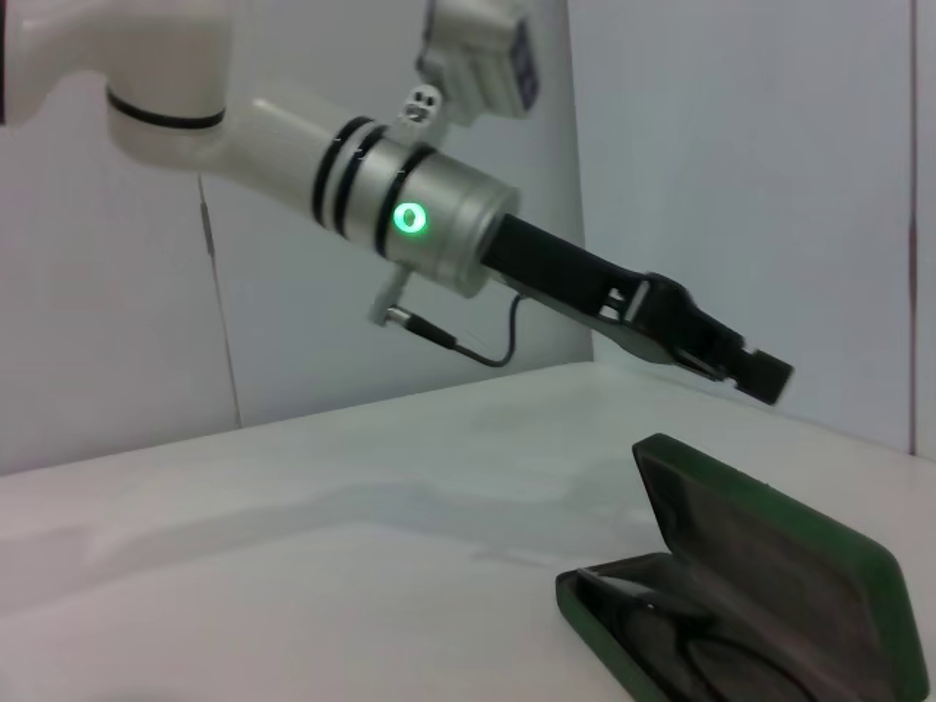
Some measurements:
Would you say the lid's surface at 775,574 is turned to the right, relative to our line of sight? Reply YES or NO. NO
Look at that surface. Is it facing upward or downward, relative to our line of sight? down
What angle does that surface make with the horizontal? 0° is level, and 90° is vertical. 77°
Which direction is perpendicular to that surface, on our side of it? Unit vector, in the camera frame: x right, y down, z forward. (-0.88, 0.37, -0.31)
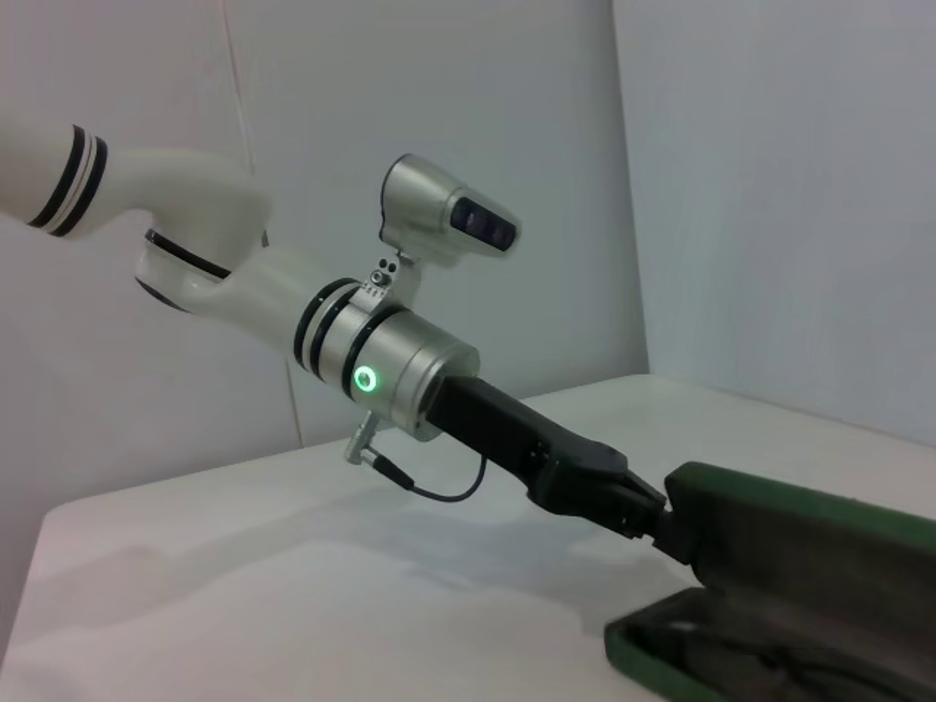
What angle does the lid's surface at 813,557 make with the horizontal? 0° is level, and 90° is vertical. 82°
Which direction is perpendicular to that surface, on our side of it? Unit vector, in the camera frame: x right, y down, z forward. (-0.79, 0.34, -0.50)
